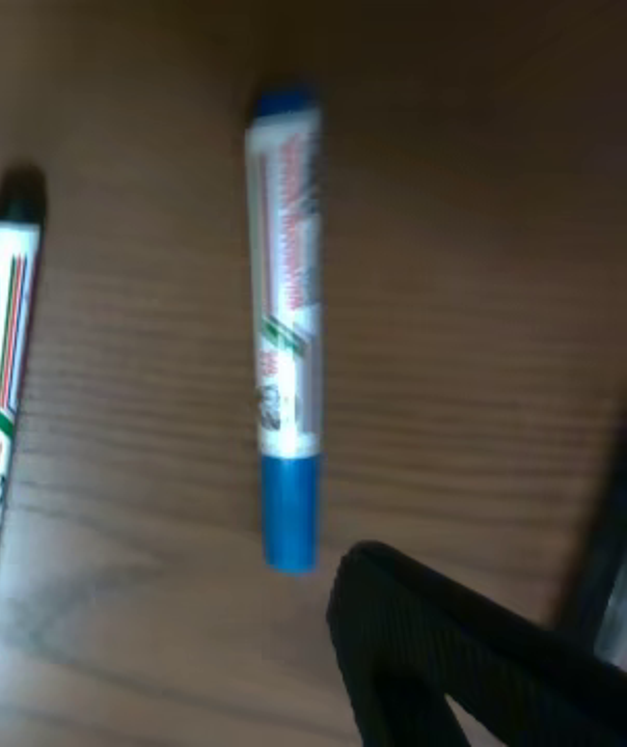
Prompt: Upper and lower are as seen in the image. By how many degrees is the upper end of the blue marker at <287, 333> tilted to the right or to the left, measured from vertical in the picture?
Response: To the left by 2 deg.

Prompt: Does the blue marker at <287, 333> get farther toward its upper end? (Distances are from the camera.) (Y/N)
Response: N

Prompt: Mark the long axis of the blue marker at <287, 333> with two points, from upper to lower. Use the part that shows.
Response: <277, 91> and <294, 571>

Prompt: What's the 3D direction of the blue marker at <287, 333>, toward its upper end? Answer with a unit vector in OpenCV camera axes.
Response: x=-0.02, y=-0.95, z=-0.32

